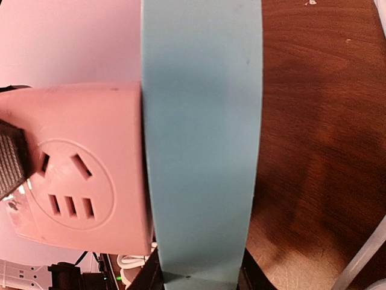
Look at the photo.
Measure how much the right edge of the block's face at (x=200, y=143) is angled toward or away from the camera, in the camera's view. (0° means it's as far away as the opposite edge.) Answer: 3 degrees away from the camera
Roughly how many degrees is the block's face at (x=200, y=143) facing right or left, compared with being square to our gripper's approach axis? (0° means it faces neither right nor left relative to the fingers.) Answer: 2 degrees right
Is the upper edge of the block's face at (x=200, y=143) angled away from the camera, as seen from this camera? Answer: No
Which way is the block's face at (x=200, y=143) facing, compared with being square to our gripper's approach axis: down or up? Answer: Up
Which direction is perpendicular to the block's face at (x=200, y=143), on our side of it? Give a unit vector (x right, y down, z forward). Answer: x=0.02, y=0.27, z=-0.96
